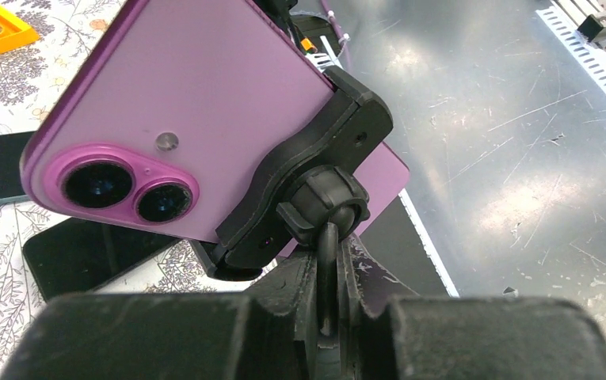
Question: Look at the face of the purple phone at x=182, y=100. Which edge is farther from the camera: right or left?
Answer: Right.

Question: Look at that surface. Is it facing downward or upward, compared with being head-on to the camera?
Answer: Down.

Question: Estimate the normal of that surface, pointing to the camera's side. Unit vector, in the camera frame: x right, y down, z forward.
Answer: x=0.47, y=0.52, z=-0.71

